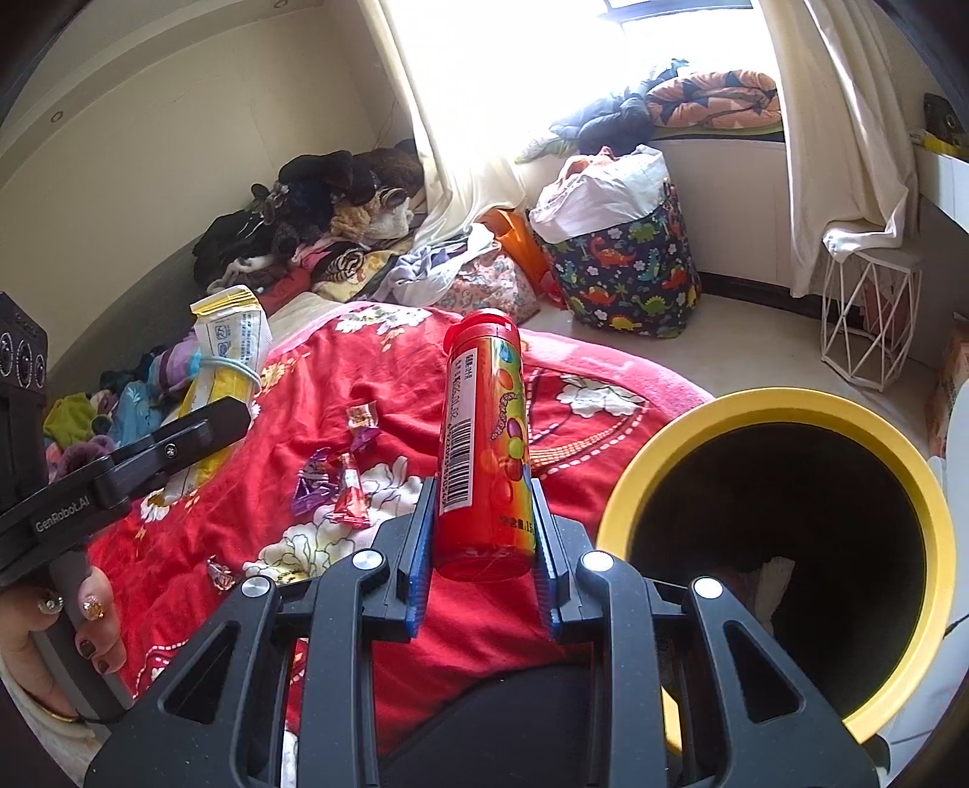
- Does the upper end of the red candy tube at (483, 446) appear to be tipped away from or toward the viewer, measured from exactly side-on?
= Away from the viewer.
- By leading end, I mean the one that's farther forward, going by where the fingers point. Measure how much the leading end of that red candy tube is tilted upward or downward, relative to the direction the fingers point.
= 36° upward.
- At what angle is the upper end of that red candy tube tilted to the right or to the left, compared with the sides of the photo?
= 1° to the right.
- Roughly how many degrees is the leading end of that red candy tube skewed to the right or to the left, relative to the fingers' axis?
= 1° to the right.
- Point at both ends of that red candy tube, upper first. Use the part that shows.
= (486, 309) and (481, 582)
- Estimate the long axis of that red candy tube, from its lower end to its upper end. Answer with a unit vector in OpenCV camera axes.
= (0.01, -0.76, 0.64)
